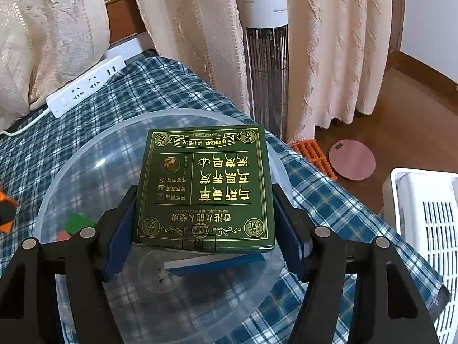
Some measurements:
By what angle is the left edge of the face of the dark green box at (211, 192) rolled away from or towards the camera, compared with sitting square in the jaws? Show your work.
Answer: Normal (right, down, forward): [-0.01, -0.40, -0.92]
Line between the fingertips: [0.99, -0.01, 0.10]
Result: 6° away
